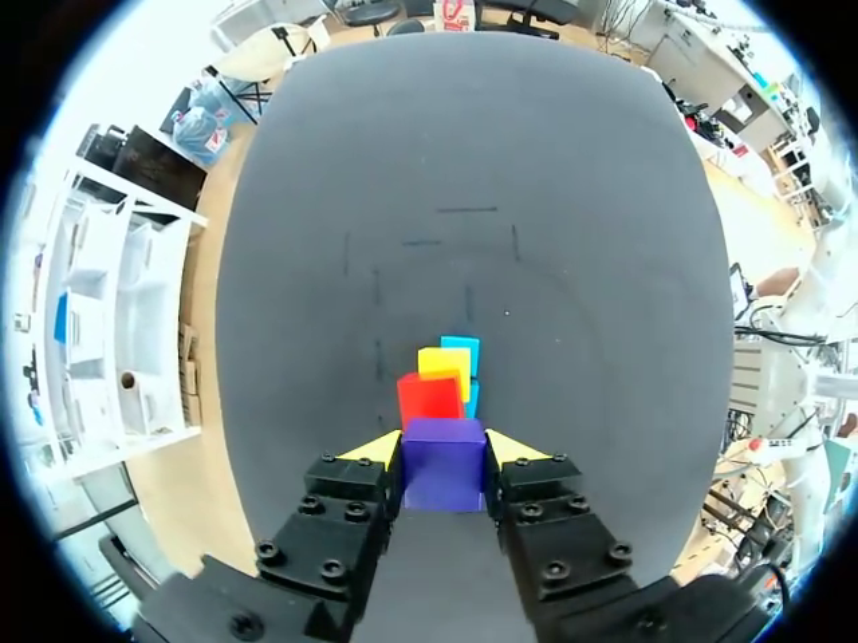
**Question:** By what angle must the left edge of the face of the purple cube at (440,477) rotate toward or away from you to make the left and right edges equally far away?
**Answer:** Turn it 4° toward me

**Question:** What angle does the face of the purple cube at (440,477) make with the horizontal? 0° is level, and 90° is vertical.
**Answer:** 5°

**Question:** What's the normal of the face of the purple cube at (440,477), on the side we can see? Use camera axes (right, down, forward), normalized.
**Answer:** x=-0.10, y=0.03, z=-1.00

